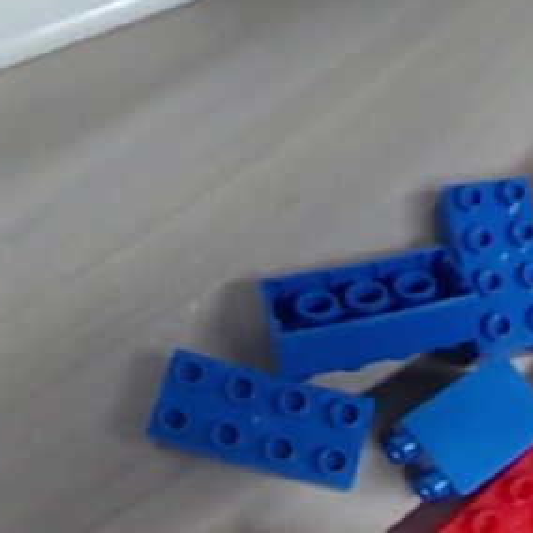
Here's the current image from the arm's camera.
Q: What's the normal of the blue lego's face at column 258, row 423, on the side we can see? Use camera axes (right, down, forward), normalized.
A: (0.04, -0.35, -0.93)
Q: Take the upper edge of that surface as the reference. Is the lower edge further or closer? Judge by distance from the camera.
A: Closer.
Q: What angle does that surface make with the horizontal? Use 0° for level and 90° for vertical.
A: 1°.
